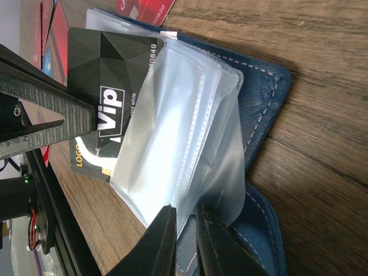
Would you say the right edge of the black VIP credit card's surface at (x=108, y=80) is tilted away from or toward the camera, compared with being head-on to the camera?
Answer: toward
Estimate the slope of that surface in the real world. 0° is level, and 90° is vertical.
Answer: 33°
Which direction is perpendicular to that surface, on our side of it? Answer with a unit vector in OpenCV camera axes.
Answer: (-0.27, 0.28, -0.92)
